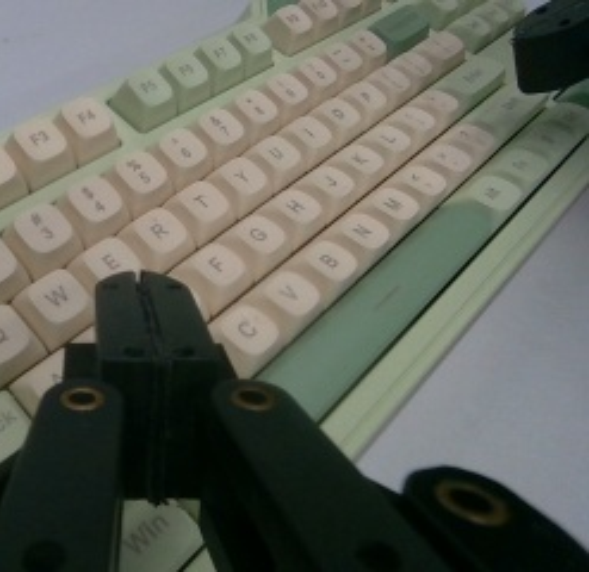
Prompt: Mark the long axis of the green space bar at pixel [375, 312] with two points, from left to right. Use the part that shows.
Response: [283, 403] and [481, 206]

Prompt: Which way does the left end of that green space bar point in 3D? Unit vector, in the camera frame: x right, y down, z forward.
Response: (-0.55, 0.50, -0.66)

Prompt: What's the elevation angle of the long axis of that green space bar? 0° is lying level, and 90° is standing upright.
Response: 0°

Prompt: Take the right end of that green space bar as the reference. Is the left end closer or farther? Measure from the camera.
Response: closer

